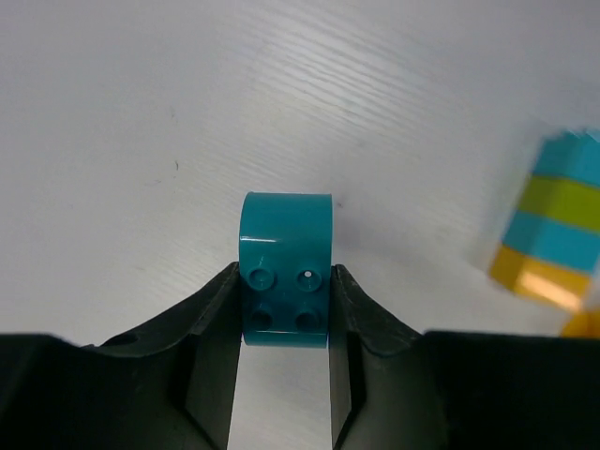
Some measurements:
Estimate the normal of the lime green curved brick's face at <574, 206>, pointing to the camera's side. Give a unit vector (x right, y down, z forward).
(-0.11, 0.11, -0.99)
